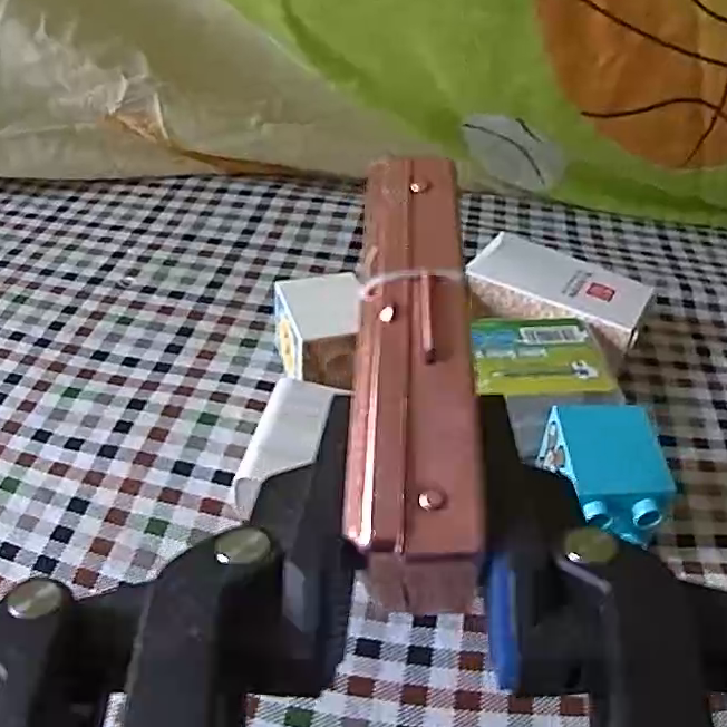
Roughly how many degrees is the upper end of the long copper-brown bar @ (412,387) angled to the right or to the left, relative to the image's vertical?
to the left by 2 degrees
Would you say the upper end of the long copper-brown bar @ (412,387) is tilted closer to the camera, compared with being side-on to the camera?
nope
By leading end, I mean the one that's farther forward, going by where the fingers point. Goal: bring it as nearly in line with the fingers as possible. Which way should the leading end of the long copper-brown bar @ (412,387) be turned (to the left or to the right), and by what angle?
turn it to the right by 1 degree
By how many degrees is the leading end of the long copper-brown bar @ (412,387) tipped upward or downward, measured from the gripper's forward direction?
upward by 32 degrees
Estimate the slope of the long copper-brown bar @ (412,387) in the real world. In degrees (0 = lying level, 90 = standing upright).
17 degrees
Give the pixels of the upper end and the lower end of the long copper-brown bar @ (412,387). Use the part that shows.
(406,158) and (418,615)
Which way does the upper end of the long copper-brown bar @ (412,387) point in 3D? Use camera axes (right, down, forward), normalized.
x=0.02, y=-0.84, z=0.54
